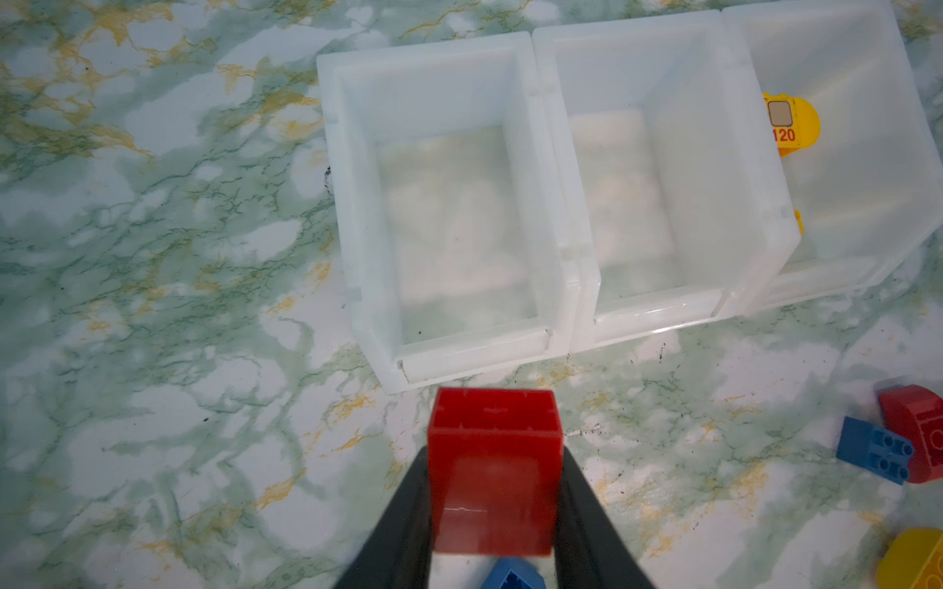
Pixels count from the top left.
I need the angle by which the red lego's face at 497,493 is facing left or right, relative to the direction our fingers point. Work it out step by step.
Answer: Normal (right, down, forward): x=-0.08, y=0.23, z=-0.97
Fingers: x=0.04, y=-0.50, z=0.87
Result: left by 2 deg
